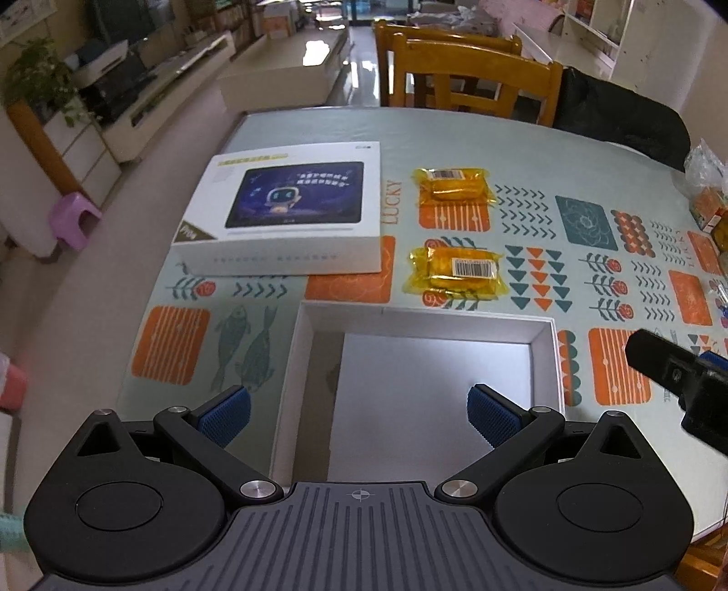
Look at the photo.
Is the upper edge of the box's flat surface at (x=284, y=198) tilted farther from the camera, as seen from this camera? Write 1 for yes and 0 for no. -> 1
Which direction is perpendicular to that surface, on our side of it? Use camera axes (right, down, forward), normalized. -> x=-0.04, y=-0.50, z=-0.86
